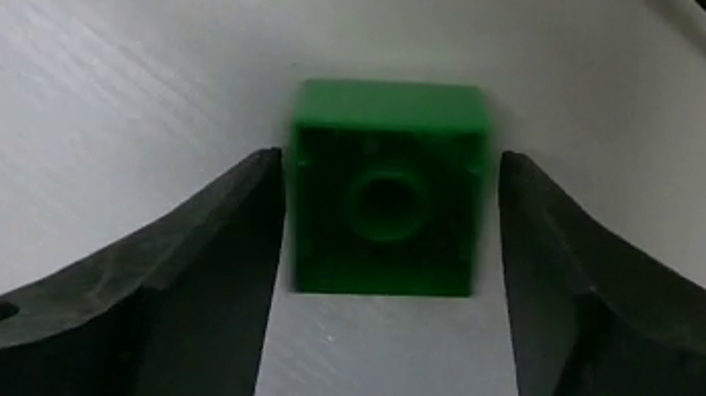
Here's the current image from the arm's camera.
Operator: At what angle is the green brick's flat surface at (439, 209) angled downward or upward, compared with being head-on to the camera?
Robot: 25° downward
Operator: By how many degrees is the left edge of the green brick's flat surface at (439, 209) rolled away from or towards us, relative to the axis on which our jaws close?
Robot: 5° towards us
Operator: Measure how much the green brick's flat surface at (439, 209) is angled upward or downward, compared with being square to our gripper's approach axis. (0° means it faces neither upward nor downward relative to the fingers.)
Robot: 35° upward
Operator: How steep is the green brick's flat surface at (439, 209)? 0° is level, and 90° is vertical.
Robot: 4°
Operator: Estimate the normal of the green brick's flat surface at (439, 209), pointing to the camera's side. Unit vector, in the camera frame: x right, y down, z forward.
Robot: [0.01, 0.41, -0.91]
